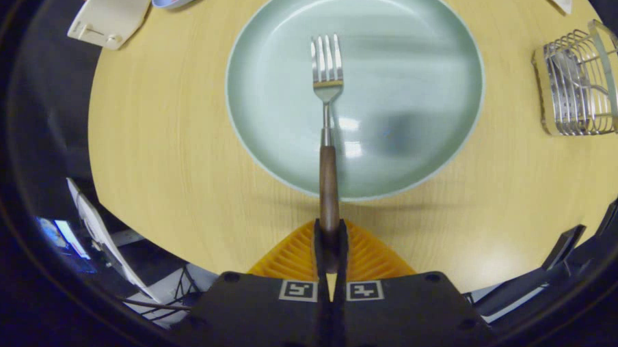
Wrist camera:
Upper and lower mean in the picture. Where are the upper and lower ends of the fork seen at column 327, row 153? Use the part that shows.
column 327, row 33 and column 331, row 272
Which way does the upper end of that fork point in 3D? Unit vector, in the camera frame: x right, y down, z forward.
x=0.01, y=-0.99, z=0.12
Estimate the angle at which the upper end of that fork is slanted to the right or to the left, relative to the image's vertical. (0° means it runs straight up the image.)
1° left.
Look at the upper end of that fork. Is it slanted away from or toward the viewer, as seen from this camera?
Away.
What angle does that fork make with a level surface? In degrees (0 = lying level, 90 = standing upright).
17°.
